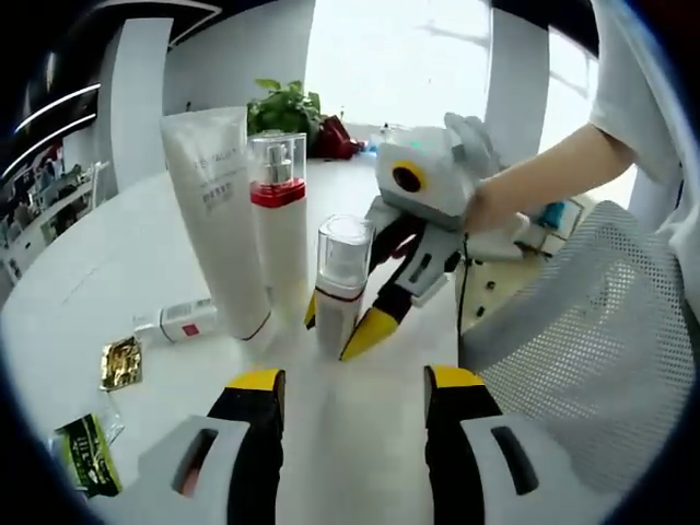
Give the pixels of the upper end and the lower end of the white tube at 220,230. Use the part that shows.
206,107 and 259,349
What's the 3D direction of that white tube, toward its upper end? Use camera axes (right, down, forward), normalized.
[0.04, -0.83, -0.56]
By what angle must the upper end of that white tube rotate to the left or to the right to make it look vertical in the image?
turn it right by 12°
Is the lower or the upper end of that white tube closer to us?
upper
